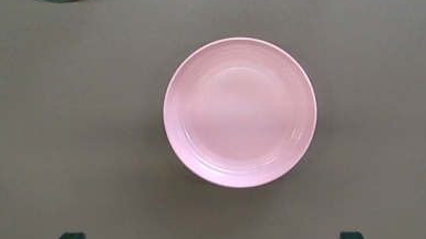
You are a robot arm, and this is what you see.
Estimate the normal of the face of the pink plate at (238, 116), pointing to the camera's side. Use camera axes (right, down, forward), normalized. [-0.06, 0.21, -0.98]
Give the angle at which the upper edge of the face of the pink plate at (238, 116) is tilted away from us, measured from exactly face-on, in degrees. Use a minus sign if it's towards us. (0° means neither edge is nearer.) -12
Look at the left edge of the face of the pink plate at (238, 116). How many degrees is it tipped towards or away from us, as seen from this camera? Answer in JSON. {"direction": "none", "degrees": 0}
